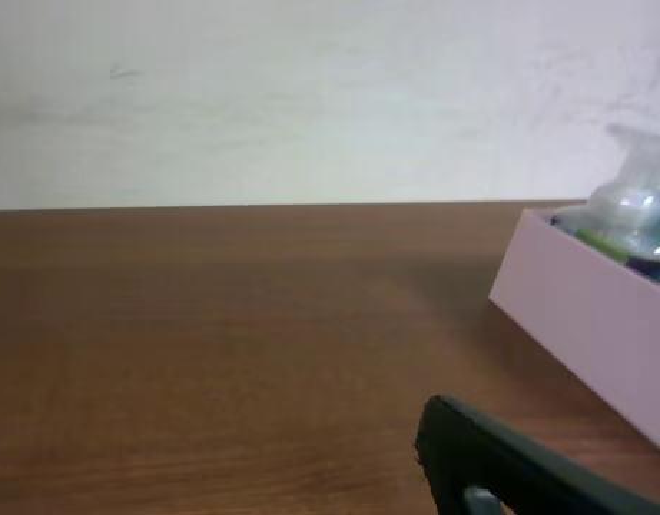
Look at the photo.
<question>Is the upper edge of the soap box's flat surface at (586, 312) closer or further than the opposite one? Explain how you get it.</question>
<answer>Normal (right, down, forward): [-0.92, 0.08, -0.38]
Result: Closer</answer>
